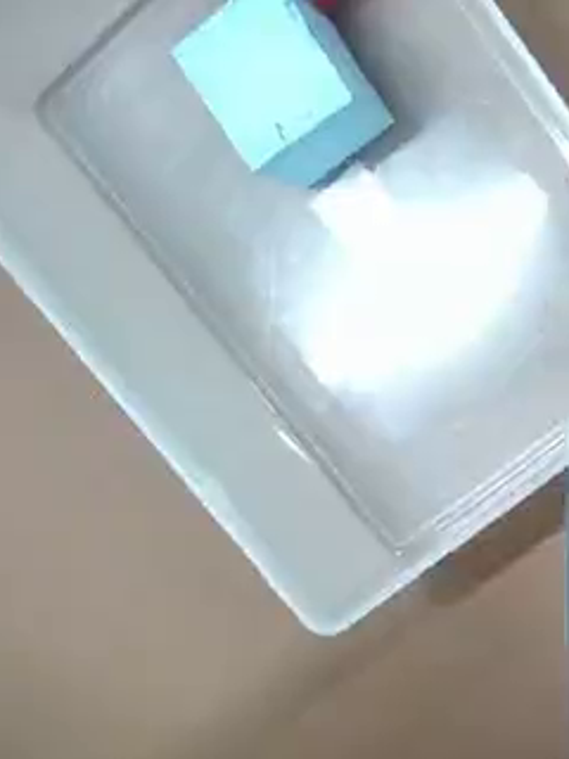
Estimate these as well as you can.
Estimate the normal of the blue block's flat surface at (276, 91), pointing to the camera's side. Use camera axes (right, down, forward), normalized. [-0.39, 0.08, -0.92]
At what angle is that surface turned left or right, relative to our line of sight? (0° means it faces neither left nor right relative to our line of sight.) 23 deg left.
